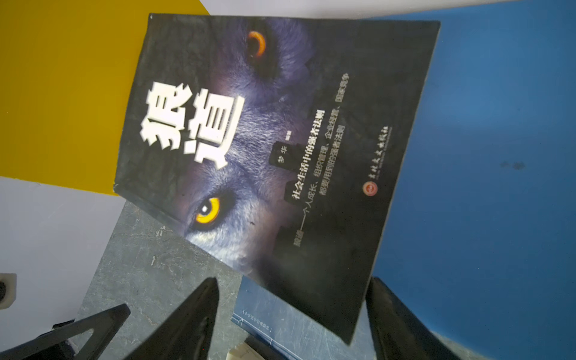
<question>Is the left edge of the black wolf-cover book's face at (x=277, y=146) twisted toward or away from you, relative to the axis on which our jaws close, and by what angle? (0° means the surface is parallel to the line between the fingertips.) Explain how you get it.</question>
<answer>Normal (right, down, forward): (-0.39, -0.09, -0.92)
Line between the fingertips: (1.00, 0.01, -0.01)
Result: Away from me by 22°.</answer>
